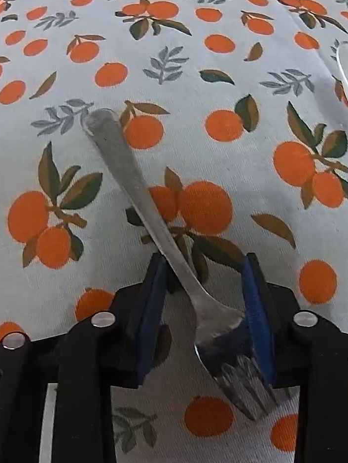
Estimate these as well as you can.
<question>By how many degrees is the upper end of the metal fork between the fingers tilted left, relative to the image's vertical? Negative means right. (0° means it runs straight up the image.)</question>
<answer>30</answer>
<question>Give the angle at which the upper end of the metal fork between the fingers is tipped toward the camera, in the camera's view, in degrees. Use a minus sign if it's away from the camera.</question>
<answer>-12</answer>
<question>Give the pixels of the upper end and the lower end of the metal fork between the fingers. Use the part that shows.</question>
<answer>96,109 and 269,412</answer>
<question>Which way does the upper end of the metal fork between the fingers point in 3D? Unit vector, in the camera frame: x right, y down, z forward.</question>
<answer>(-0.47, -0.84, 0.25)</answer>
